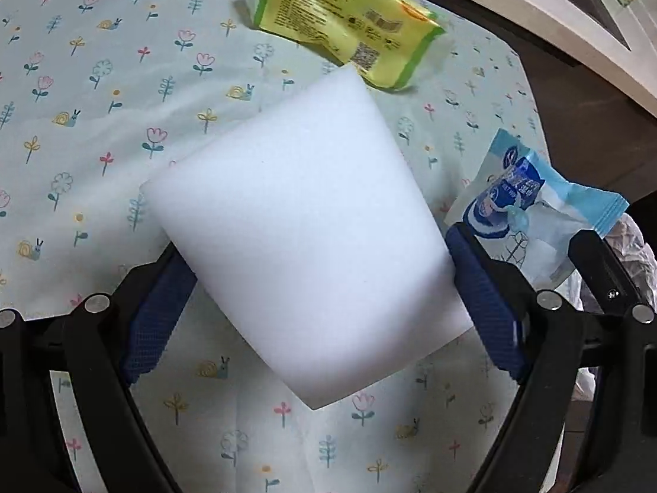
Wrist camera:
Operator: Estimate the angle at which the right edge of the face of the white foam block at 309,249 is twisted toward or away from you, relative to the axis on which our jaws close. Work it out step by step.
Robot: Normal (right, down, forward): [0.17, 0.35, -0.92]
Line between the fingertips: [1.00, 0.00, 0.04]
Result: away by 8 deg
